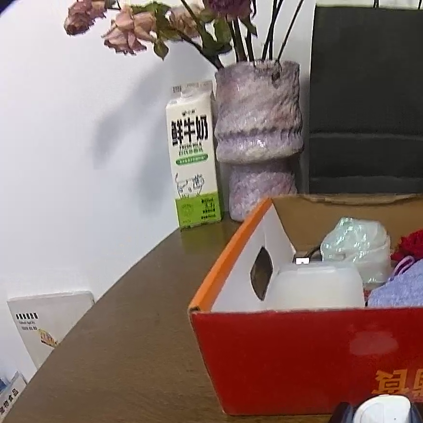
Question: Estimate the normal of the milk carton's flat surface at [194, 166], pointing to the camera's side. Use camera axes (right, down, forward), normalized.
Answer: x=-0.12, y=0.22, z=-0.97

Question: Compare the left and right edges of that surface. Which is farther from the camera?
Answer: Left

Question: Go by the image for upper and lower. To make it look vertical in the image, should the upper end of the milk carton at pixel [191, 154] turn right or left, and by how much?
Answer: Turn it 5° right

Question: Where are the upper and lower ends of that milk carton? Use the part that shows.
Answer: [187, 83] and [200, 225]

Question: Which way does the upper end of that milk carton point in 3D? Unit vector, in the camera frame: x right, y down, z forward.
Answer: x=-0.17, y=-0.97, z=-0.19

